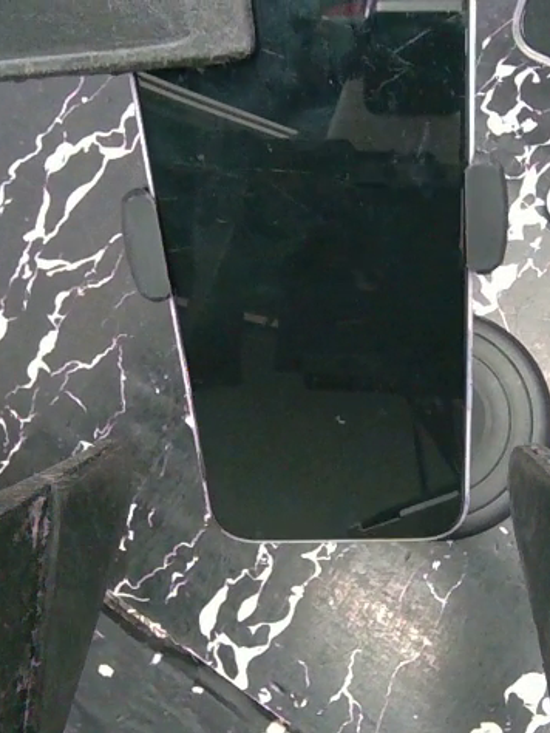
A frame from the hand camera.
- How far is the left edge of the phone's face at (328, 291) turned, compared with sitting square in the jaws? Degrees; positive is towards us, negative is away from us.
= -5
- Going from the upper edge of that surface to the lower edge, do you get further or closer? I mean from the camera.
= further
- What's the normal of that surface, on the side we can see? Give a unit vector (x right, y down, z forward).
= x=-0.18, y=0.41, z=-0.90
